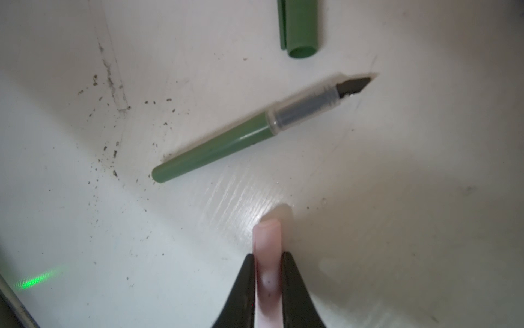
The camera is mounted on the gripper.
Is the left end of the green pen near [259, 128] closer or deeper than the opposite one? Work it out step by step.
Ends: left [152, 178]; right [370, 77]
Axis, right to left (right, down, forward): (-0.88, 0.32, 0.36)
Result: deeper
